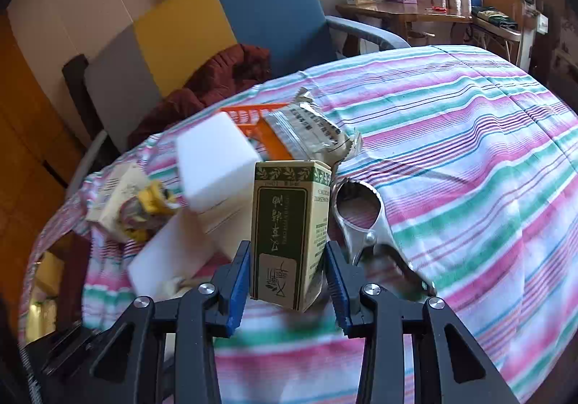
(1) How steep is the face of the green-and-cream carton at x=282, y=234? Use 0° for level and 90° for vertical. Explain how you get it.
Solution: Normal (right, down, forward): x=-0.43, y=0.00, z=-0.90
Up: x=-0.25, y=-0.56, z=-0.79
Result: 35°
